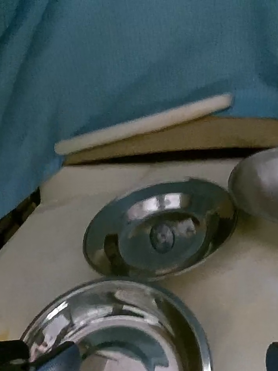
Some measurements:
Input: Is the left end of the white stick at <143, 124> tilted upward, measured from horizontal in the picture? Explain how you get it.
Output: Ends: left <56, 154>; right <234, 103>
Result: No
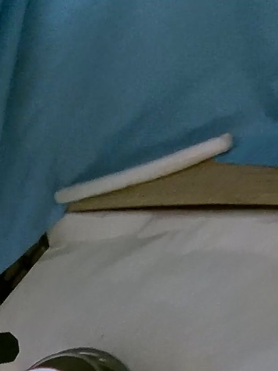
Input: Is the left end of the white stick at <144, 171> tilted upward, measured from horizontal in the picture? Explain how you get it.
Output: Ends: left <57, 204>; right <235, 145>
Result: No
